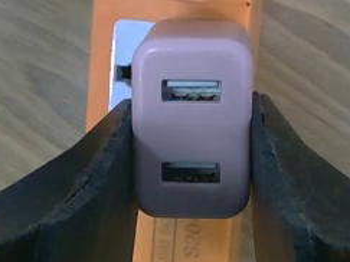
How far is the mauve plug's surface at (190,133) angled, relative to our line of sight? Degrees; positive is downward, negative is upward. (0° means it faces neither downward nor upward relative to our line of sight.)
18

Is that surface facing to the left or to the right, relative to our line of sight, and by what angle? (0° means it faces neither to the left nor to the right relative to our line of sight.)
Left by 3°.

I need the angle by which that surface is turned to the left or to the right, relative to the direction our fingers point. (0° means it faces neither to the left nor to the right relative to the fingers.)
Left by 1°.

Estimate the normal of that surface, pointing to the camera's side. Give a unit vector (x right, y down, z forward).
(-0.08, 0.30, -0.95)

